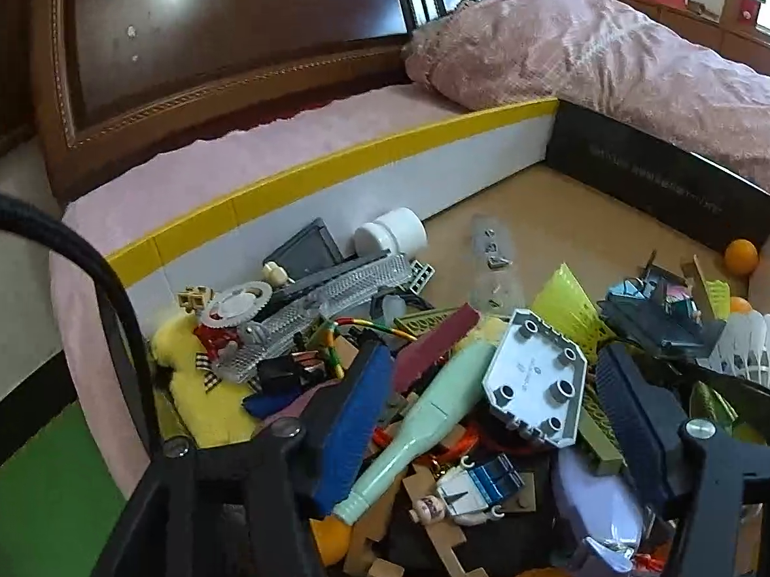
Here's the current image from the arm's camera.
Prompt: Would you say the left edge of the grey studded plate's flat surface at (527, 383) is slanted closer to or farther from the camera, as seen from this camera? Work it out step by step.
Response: Normal (right, down, forward): x=0.33, y=-0.68, z=-0.66
Result: Closer

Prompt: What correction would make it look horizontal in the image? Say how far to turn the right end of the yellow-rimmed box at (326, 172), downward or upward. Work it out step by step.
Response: Ends: right (557, 101); left (110, 270)
Result: Turn it down by 21°

